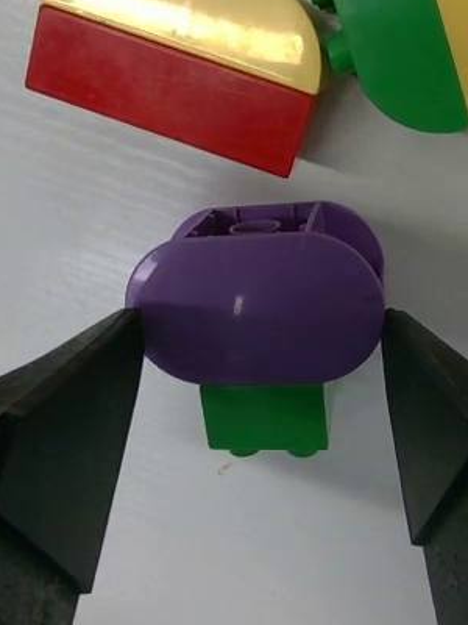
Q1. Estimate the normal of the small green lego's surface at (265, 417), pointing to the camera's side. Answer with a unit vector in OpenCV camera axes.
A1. (-0.15, 0.47, -0.87)

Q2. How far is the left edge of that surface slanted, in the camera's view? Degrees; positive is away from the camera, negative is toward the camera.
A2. 8

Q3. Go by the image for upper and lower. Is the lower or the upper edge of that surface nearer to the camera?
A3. Upper

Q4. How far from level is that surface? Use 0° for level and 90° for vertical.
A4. 6 deg

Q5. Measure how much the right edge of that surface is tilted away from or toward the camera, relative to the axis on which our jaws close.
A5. Toward by 4 deg

